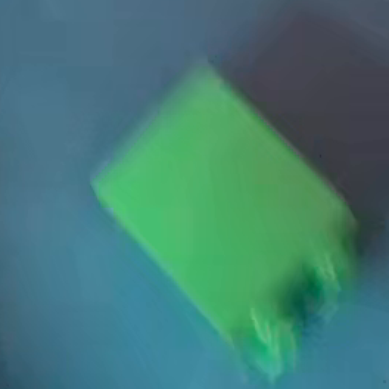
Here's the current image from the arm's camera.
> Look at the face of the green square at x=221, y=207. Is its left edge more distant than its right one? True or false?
True.
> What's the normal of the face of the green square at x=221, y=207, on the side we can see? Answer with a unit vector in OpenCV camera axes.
[-0.17, -0.21, -0.96]
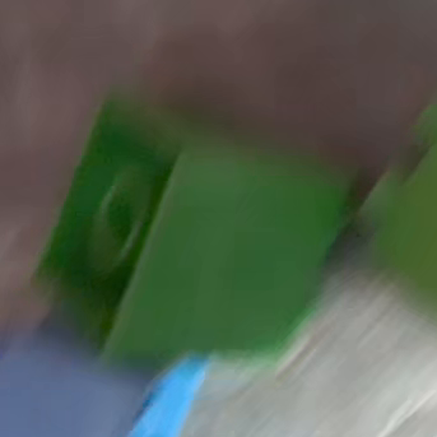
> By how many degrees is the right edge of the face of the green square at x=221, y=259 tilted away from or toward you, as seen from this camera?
Away by 27°.
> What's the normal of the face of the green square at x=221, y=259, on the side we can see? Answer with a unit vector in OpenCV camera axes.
[0.42, 0.34, -0.84]
